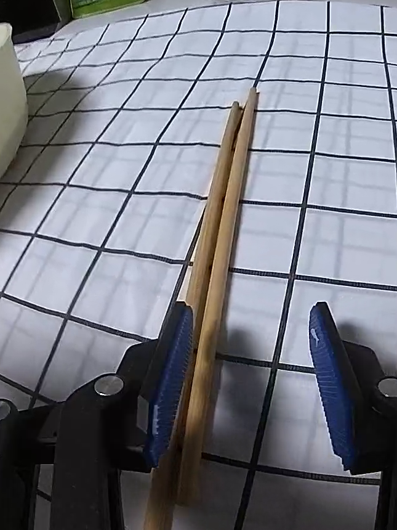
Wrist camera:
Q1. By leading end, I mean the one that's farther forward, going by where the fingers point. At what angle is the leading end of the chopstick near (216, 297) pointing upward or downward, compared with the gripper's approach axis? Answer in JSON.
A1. {"direction": "up", "degrees": 37}

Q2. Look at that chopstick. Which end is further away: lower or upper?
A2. The upper end

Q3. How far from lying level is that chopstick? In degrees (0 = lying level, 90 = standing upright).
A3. 0°

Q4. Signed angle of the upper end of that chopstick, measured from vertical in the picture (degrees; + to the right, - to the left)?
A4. 10

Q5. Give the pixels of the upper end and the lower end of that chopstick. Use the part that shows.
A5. (253, 88) and (184, 504)

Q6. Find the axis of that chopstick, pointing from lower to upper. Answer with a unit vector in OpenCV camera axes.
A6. (0.18, -0.84, 0.51)

